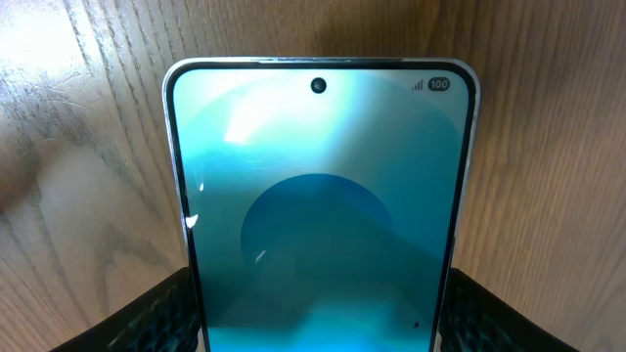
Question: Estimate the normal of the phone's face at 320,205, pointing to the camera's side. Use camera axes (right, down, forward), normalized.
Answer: x=-0.04, y=0.32, z=-0.95

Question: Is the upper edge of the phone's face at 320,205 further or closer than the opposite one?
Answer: closer

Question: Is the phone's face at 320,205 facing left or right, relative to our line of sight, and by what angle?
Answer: left by 1°

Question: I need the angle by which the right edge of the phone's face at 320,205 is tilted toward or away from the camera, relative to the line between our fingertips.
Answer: toward by 2°

